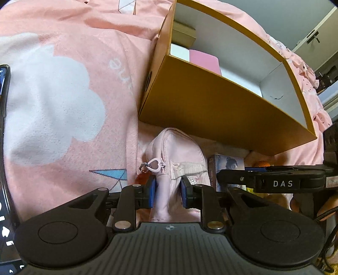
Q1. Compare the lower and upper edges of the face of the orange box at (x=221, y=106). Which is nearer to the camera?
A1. the upper edge

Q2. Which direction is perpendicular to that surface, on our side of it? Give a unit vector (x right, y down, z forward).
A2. x=-0.09, y=0.90, z=-0.42

